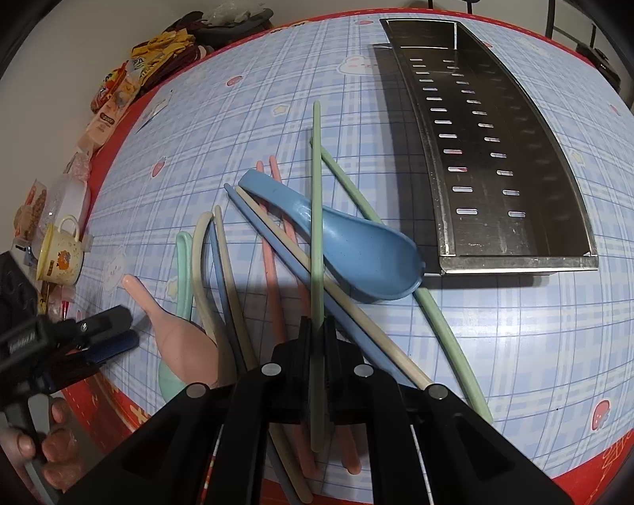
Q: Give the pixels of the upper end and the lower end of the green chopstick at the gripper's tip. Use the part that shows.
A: <316, 100> and <318, 452>
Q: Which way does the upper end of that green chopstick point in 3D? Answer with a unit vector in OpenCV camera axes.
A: x=0.00, y=-0.94, z=0.35
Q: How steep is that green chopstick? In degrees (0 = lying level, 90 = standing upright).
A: 2°
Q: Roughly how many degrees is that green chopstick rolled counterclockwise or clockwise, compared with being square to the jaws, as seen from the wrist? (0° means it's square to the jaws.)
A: 0°
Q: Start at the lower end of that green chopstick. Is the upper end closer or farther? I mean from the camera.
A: Farther
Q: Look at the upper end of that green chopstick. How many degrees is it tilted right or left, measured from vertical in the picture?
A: 0°
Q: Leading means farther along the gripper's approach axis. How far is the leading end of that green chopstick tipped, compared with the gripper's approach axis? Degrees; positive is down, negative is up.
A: -57
